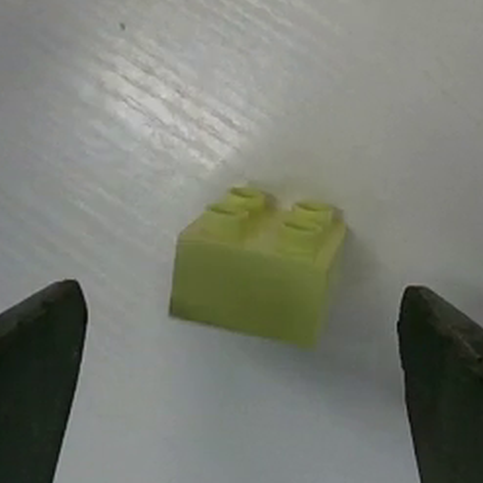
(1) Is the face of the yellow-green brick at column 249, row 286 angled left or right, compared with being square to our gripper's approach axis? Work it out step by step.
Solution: Normal (right, down, forward): [-0.29, 0.28, -0.92]
Fingers: [0.03, -0.80, 0.61]
Result: left
